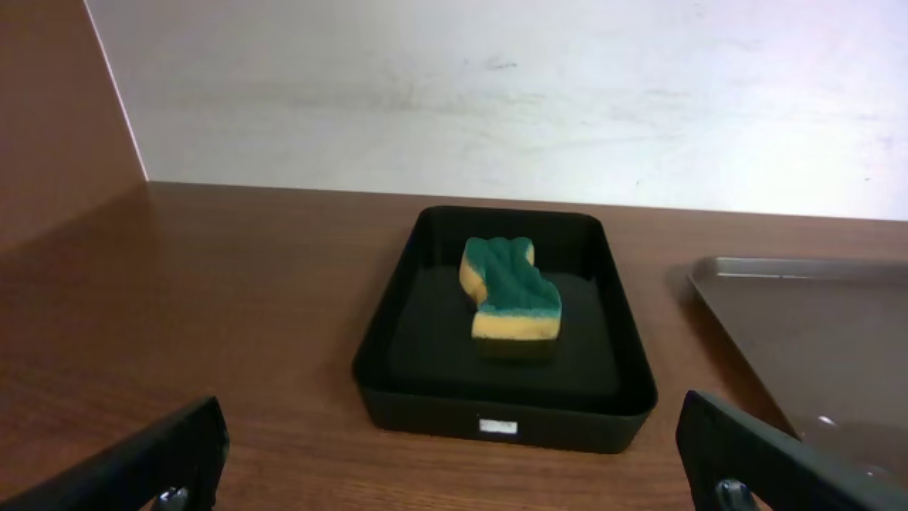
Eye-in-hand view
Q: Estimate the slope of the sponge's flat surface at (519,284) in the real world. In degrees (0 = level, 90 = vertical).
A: 3°.
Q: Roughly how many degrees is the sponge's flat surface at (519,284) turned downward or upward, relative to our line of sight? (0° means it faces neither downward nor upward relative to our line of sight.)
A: 53° up.
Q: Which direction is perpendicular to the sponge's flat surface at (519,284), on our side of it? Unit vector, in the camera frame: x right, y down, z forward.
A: [-0.03, -0.83, -0.55]
